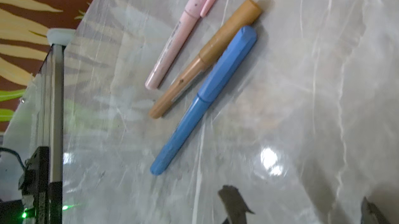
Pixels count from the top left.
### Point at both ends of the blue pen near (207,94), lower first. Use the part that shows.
(155,175) and (251,27)

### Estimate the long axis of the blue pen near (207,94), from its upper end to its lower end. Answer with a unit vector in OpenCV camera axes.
[-0.43, 0.69, 0.58]

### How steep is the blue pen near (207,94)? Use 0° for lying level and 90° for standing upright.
3°.

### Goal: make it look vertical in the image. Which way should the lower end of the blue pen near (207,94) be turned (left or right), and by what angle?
Turn it 33° right.

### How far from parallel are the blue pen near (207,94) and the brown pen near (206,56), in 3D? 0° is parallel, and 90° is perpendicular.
13°.

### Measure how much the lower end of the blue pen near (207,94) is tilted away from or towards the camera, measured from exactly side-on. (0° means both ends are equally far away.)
35° away from the camera.

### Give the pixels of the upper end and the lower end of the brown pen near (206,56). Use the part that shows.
(255,2) and (151,117)

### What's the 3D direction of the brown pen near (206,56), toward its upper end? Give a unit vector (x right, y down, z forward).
[0.51, -0.51, -0.69]

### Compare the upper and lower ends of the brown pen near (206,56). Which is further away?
The lower end.

